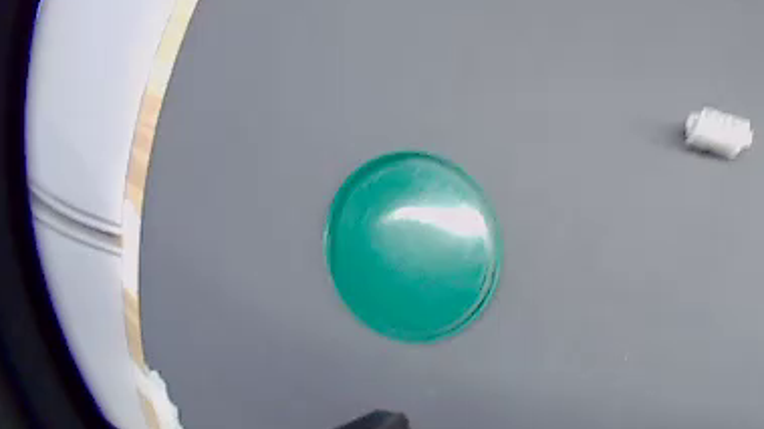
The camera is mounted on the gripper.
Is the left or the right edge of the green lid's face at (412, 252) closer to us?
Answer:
right
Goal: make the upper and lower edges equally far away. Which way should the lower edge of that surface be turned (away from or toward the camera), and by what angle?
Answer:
turn it away from the camera by 3 degrees
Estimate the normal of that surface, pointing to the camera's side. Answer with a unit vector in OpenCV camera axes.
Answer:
x=-0.29, y=-0.12, z=-0.95
